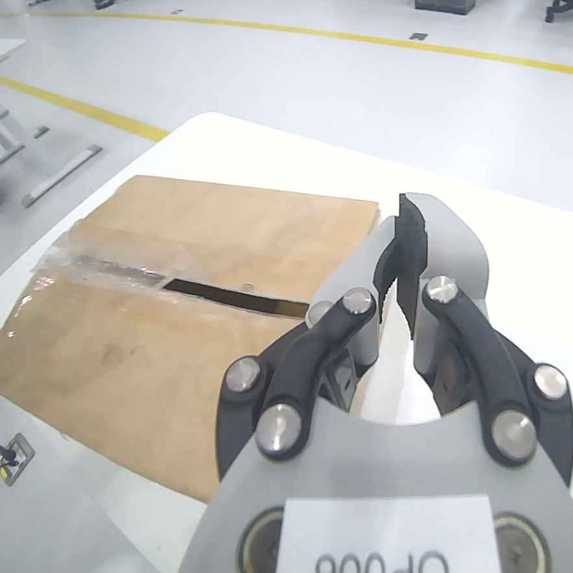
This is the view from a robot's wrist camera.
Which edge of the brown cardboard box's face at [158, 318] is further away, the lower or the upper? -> upper
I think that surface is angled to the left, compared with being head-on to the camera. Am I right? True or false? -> true
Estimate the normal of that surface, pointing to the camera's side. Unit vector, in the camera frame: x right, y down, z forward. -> [-0.37, -0.43, -0.82]
